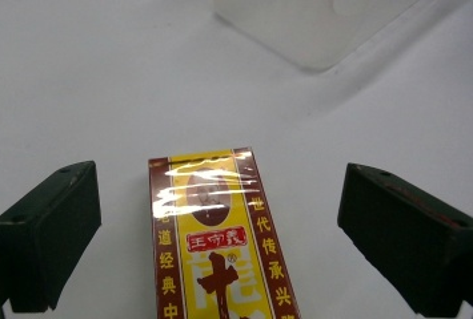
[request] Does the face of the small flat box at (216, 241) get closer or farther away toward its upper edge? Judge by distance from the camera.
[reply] farther away
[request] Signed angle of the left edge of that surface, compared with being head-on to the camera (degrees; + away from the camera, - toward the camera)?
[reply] -2
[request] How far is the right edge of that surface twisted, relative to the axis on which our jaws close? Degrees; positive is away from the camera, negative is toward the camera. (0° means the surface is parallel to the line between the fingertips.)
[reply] -3
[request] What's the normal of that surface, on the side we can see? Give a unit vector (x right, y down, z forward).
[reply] x=0.08, y=-0.58, z=-0.81
